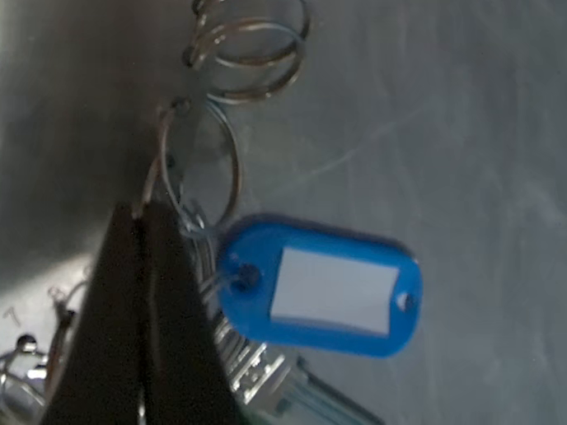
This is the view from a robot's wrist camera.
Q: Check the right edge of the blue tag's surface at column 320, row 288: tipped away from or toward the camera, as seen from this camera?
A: Away from the camera
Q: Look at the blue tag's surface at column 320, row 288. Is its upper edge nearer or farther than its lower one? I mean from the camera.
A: Nearer
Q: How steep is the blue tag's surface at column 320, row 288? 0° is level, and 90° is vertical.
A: 3°
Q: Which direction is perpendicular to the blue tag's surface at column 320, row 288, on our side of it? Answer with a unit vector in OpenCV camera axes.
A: x=0.35, y=0.50, z=-0.79
